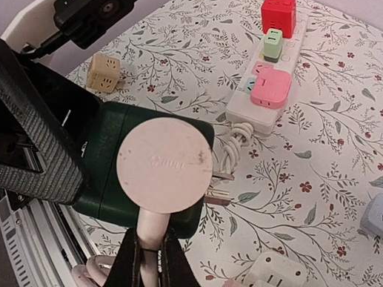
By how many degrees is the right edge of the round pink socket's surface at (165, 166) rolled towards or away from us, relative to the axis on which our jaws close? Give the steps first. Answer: Normal (right, down, forward): x=0.14, y=-0.24, z=-0.96
Line between the fingertips: x=0.99, y=-0.03, z=0.17
Result: 1° towards us
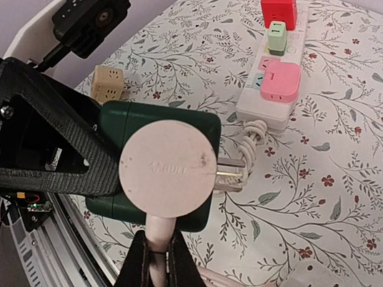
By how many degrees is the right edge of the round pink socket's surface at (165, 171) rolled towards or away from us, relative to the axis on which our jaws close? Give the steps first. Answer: Normal (right, down, forward): x=0.18, y=-0.16, z=-0.97
Line between the fingertips: x=0.99, y=-0.03, z=0.14
Result: 3° away from us
